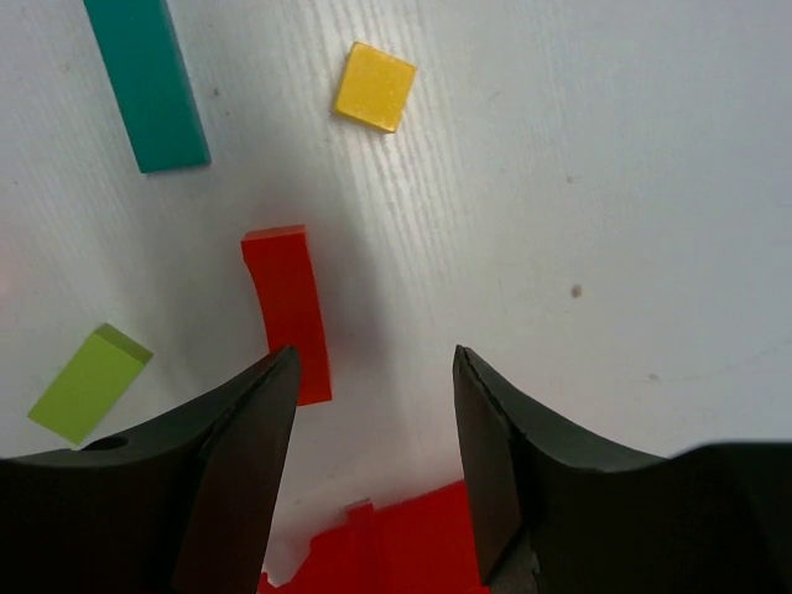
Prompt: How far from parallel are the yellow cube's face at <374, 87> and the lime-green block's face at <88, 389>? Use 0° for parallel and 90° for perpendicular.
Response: 1 degree

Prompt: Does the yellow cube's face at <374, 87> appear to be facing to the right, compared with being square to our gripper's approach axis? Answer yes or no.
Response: yes

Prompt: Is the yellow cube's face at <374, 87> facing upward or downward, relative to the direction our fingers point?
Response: upward

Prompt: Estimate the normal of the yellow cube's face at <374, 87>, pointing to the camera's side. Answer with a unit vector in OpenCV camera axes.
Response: [0.14, 0.29, -0.95]

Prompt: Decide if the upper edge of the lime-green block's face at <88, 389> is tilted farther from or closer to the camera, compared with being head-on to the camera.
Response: closer to the camera

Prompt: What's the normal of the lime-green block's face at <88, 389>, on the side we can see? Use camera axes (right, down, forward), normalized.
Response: [0.14, 0.27, -0.95]

